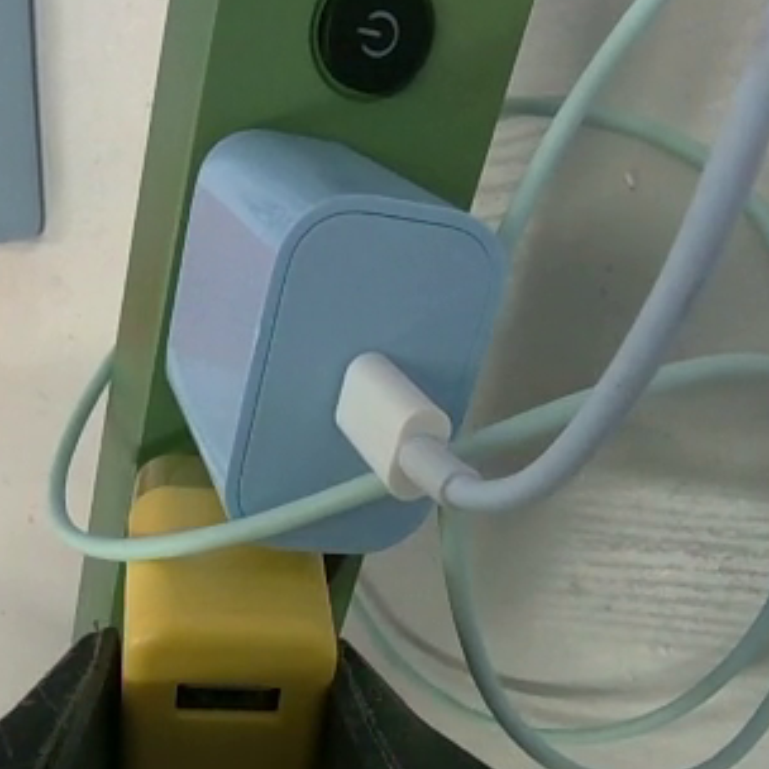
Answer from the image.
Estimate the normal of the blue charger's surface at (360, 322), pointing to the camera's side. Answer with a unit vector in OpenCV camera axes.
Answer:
[0.17, 0.35, -0.92]
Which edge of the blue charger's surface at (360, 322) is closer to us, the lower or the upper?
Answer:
the upper edge
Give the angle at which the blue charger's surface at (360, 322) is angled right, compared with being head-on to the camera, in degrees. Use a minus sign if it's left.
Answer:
9
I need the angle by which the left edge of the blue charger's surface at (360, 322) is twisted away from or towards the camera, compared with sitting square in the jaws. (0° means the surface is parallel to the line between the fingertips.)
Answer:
towards the camera by 2 deg
